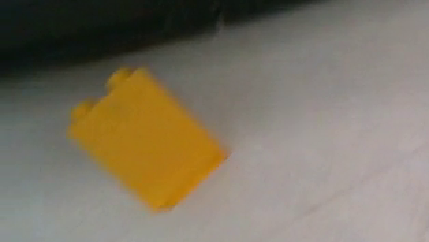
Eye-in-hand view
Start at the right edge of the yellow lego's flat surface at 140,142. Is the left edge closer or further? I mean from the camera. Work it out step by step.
Normal (right, down, forward): (-0.11, -0.12, -0.99)
Result: further
